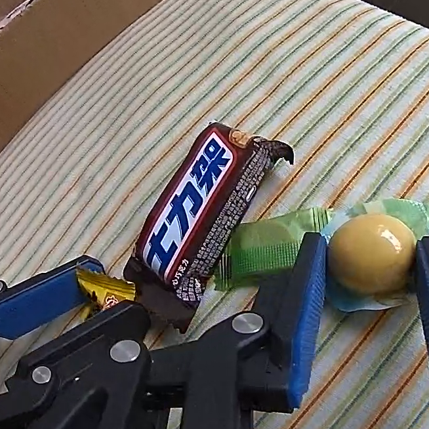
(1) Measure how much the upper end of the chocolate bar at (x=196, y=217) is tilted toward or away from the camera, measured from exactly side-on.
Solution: 2° toward.
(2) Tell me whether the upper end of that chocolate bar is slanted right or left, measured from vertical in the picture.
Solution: Right.
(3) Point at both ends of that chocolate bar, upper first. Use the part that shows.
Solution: (x=247, y=121) and (x=150, y=315)
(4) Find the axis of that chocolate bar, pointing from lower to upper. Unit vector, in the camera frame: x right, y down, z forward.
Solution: (0.46, -0.89, -0.01)
